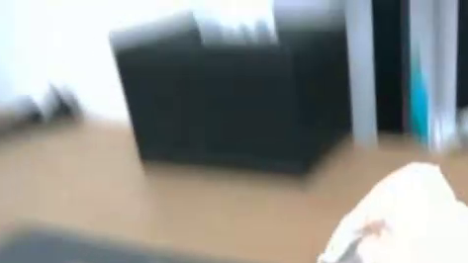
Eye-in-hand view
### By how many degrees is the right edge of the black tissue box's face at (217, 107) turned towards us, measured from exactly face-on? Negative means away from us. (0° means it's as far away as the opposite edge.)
36

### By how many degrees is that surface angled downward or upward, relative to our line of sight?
Down by 20°

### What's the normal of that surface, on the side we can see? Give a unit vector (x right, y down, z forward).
(-0.55, 0.30, -0.78)

